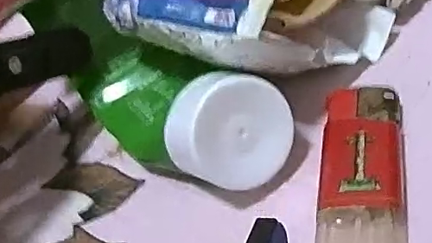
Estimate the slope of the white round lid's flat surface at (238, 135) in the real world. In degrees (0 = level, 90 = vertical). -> 67°
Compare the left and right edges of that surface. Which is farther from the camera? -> right
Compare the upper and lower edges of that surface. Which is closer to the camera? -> upper
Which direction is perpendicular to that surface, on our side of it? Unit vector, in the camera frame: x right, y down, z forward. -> [0.26, 0.21, -0.94]
